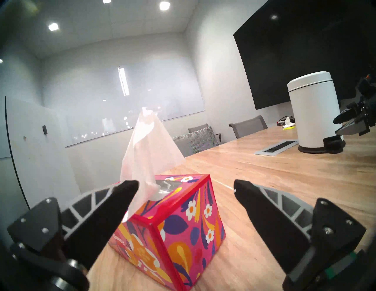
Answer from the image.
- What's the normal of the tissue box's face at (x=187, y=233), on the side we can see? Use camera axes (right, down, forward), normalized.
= [0.76, -0.17, -0.62]
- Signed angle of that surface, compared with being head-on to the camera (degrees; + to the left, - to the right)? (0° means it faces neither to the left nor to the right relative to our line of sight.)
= -51
